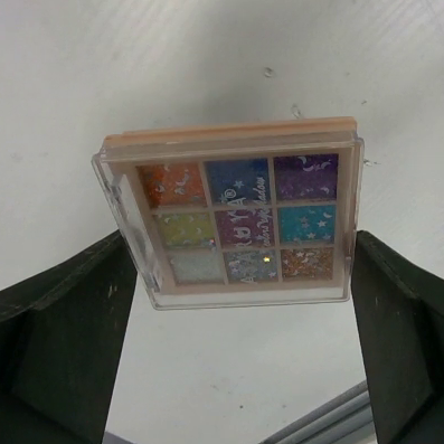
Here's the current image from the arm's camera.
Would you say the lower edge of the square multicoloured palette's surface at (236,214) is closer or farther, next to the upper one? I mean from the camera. farther
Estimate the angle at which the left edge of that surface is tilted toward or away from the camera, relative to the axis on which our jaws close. 1 degree away
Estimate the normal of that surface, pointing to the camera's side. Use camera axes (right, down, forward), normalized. [-0.07, 0.71, -0.70]
